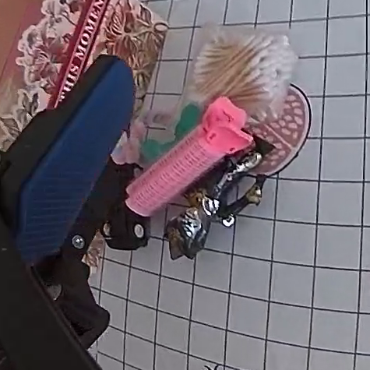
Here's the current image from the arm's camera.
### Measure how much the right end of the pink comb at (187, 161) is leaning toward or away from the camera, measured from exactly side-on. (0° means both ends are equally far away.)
Toward by 25°.

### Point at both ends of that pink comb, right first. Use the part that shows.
(242, 109) and (131, 210)

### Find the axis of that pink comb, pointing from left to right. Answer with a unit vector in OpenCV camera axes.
[0.65, -0.61, -0.45]

